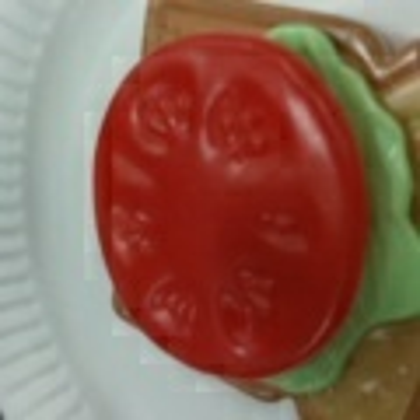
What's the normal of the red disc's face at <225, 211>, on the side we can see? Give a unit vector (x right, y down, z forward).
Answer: [-0.59, 0.19, -0.78]
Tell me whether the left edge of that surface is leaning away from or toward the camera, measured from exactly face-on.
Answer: away
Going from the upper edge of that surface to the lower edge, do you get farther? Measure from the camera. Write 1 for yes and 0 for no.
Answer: 1
